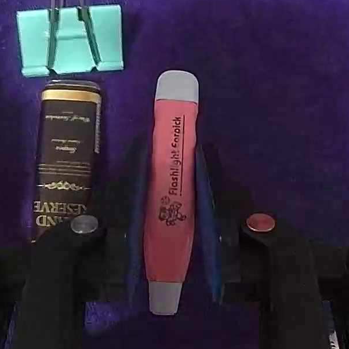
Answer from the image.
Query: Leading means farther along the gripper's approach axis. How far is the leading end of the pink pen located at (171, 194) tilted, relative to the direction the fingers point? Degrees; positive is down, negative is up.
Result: -47
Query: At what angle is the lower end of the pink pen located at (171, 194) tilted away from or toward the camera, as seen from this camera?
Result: 7 degrees toward
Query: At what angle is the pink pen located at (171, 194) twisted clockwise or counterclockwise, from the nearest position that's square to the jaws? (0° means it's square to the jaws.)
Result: 4 degrees clockwise
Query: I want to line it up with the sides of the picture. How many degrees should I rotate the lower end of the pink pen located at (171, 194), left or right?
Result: turn it 3 degrees right
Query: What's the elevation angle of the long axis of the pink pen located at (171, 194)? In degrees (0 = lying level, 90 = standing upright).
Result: 1 degree
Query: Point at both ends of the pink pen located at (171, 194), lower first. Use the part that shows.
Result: (163, 316) and (177, 70)
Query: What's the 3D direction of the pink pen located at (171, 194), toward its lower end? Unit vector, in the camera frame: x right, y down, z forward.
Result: [-0.05, 0.98, -0.17]
